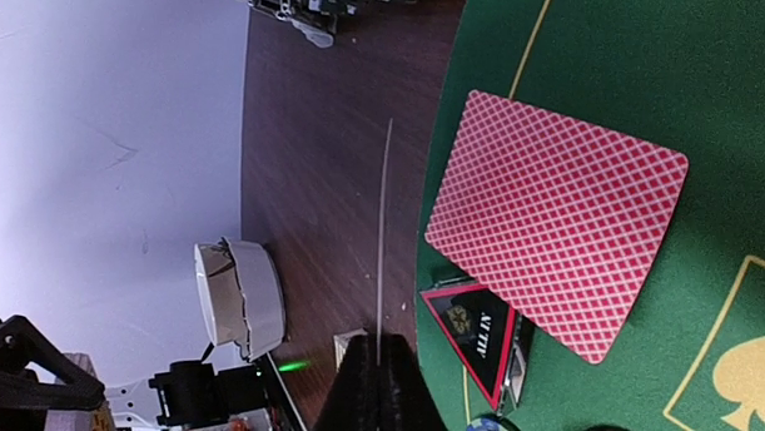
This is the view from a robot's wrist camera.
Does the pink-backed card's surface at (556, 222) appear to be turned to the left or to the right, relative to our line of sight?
To the left
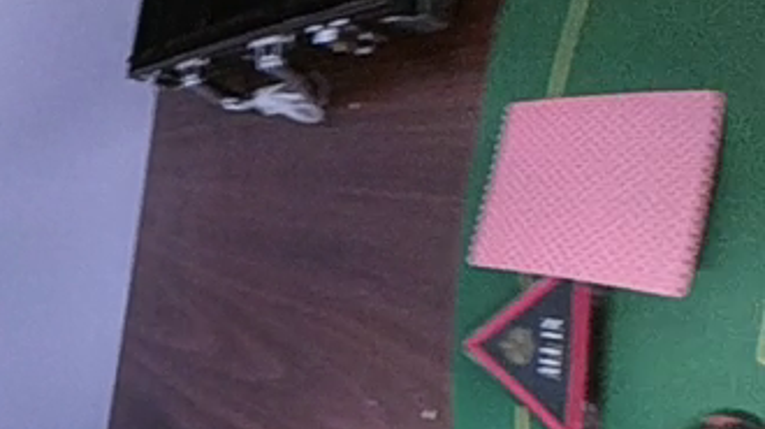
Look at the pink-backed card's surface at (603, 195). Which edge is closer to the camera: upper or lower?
The lower edge
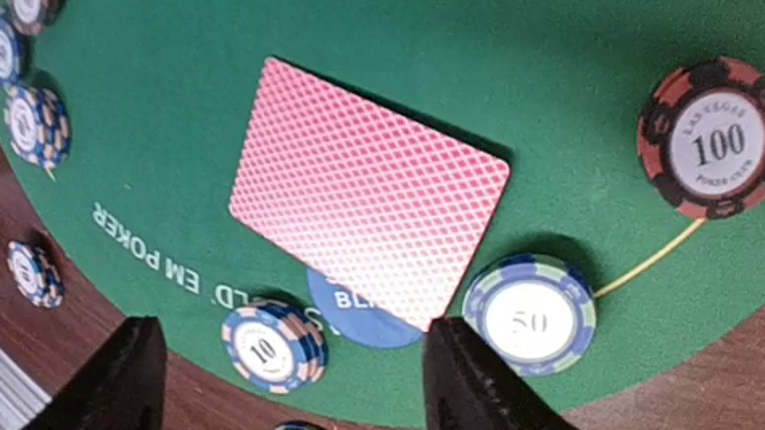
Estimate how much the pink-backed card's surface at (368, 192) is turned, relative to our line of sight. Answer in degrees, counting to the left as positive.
27
